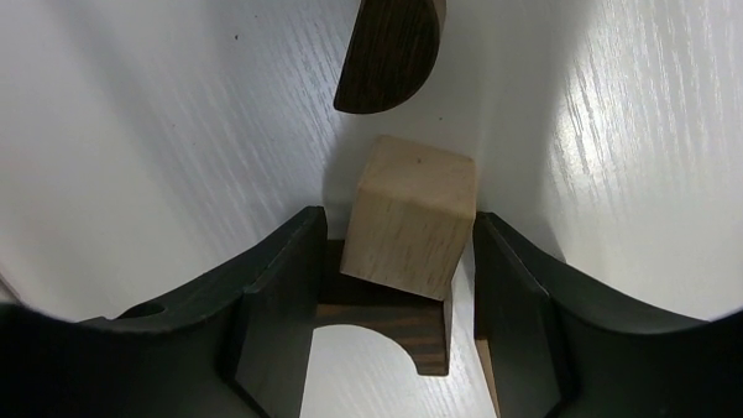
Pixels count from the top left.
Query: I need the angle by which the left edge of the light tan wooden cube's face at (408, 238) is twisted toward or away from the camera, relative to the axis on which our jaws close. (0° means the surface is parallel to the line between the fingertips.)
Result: away by 10°
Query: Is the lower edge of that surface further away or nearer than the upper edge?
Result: further away
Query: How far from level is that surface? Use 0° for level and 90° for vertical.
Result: 8°
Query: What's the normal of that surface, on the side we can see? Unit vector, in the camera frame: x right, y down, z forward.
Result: (-0.23, 0.44, -0.87)
